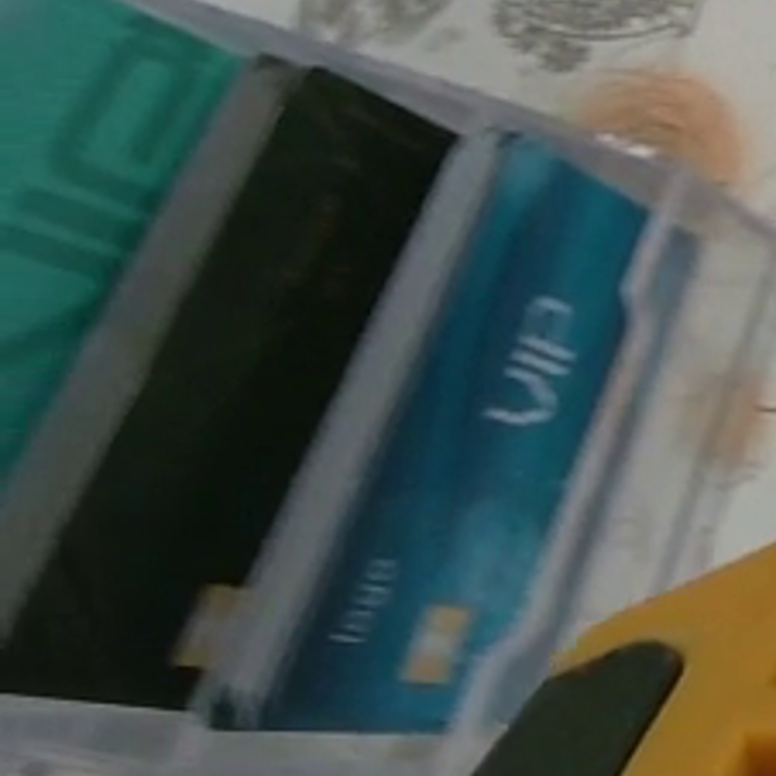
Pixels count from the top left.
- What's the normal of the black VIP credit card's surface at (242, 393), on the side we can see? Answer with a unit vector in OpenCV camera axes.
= (0.42, 0.11, -0.90)
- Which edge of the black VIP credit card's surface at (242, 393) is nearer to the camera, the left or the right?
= the left edge
